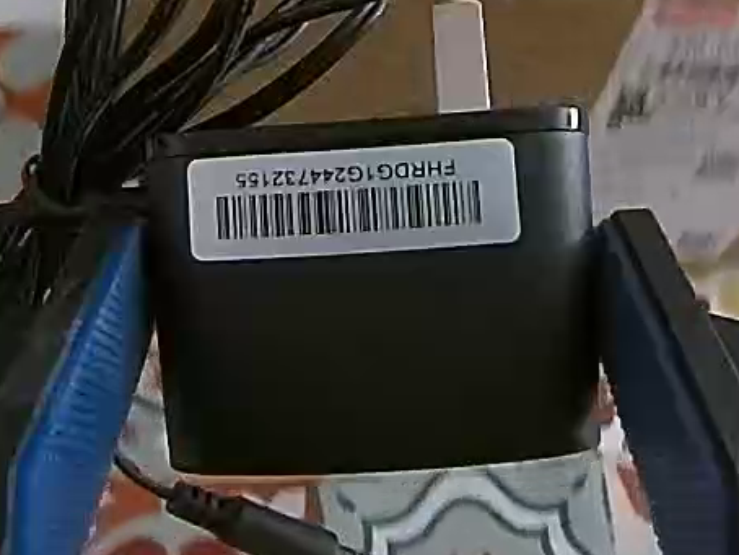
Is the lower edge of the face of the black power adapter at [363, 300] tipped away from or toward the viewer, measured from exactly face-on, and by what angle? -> 10° away from the viewer.
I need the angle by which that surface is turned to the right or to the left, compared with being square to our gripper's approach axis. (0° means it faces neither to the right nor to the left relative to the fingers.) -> 3° to the left.
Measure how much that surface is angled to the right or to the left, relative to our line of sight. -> 2° to the left.
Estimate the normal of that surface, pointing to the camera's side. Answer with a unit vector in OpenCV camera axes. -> x=-0.03, y=0.15, z=-0.99
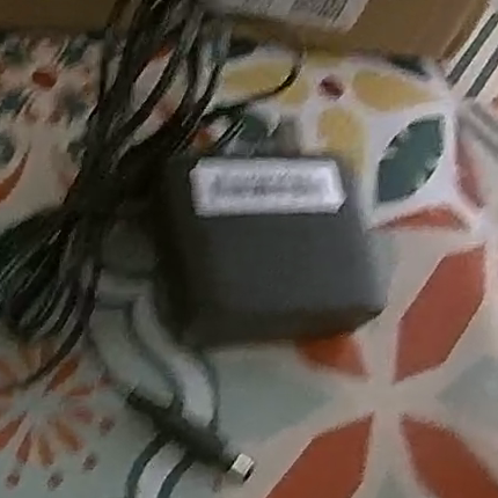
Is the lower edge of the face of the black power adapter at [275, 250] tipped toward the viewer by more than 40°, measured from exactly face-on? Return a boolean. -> False
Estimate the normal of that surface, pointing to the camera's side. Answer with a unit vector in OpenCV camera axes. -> x=0.33, y=-0.31, z=-0.89
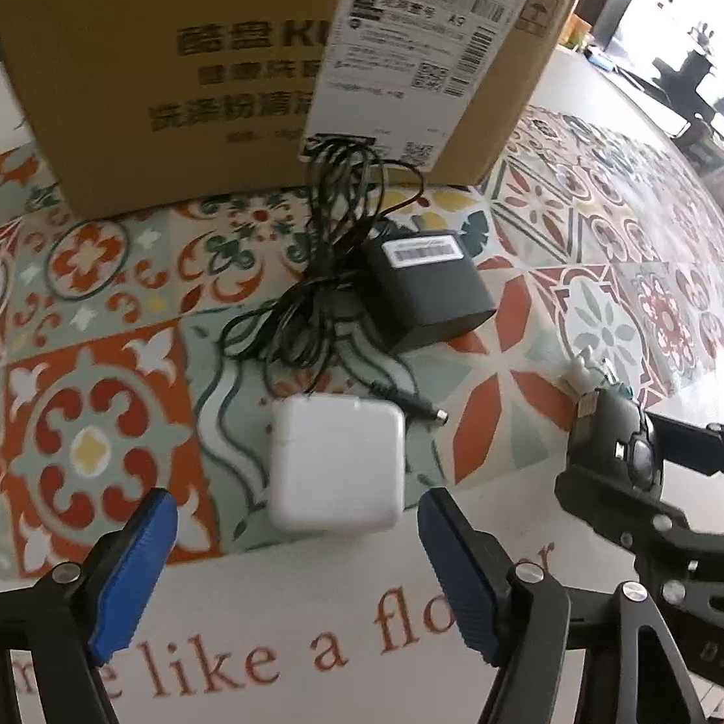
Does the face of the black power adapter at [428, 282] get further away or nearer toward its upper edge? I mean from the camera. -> Further away.
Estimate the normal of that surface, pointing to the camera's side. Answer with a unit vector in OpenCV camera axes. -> x=0.35, y=-0.30, z=-0.89
